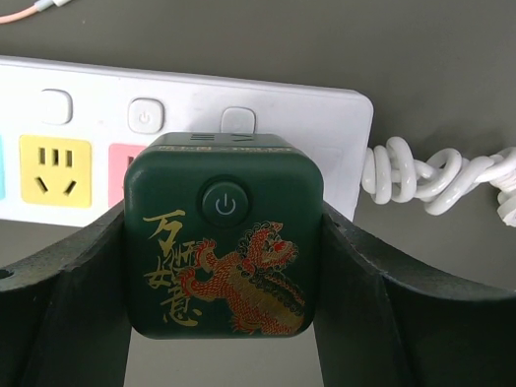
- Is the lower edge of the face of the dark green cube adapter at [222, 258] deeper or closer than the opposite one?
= Deeper.
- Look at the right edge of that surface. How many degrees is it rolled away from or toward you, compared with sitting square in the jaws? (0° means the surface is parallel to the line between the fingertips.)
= 3 deg away from me.
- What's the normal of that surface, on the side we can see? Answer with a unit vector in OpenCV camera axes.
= x=0.12, y=0.19, z=-0.97
